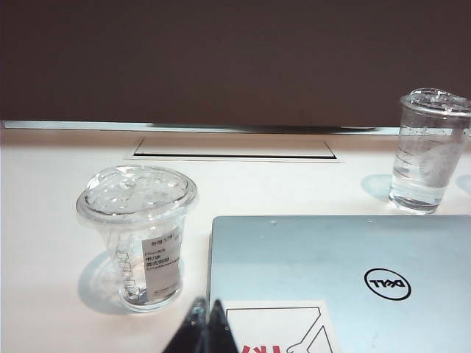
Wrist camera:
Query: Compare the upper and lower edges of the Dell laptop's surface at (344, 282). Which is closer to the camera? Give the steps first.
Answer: Normal (right, down, forward): [0.03, -0.89, -0.45]
Result: The lower edge
